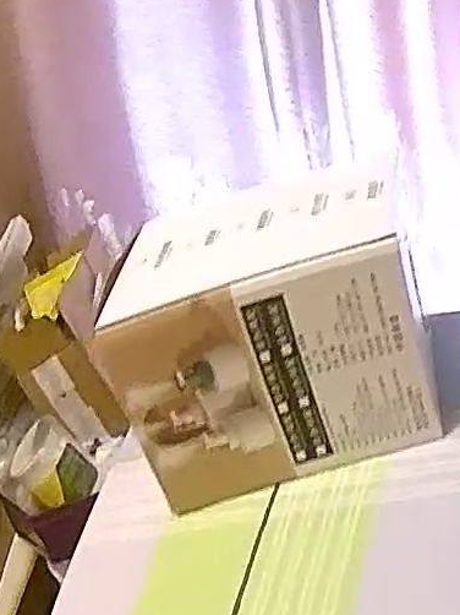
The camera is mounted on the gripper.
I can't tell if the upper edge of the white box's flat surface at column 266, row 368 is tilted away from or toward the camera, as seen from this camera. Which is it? toward
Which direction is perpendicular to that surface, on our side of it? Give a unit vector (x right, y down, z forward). [-0.12, 0.49, -0.87]
